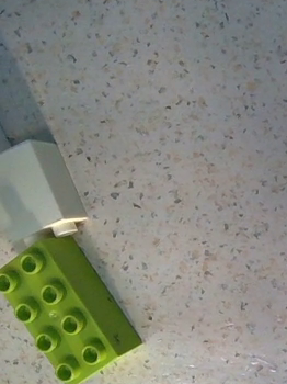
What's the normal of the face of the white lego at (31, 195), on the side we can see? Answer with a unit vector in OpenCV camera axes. [-0.53, 0.00, -0.85]
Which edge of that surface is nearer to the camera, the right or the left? The right edge.
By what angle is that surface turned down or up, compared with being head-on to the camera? Down by 1°.
